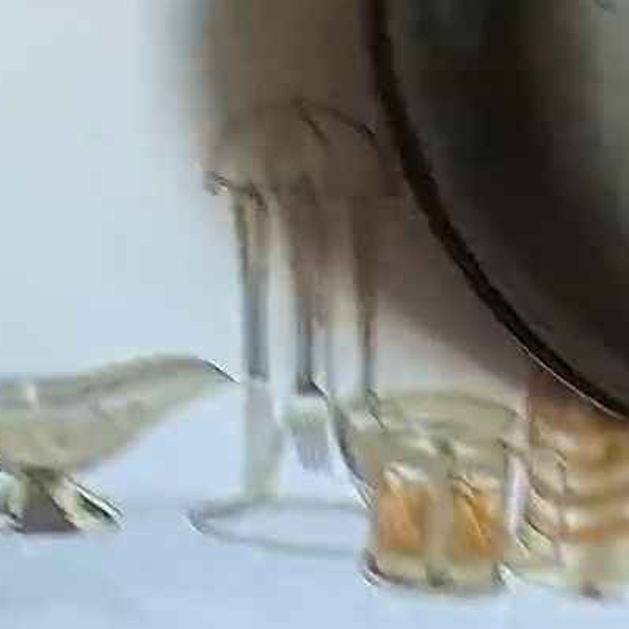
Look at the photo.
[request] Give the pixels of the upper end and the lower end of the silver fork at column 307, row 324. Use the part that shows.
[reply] column 301, row 179 and column 307, row 471
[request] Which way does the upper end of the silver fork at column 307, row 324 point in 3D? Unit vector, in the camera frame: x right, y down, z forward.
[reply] x=0.03, y=-1.00, z=-0.08
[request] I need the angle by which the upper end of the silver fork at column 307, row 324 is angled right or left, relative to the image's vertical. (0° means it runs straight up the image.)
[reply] 1° left.
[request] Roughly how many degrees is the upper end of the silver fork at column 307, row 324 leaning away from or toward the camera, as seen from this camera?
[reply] 6° toward the camera.
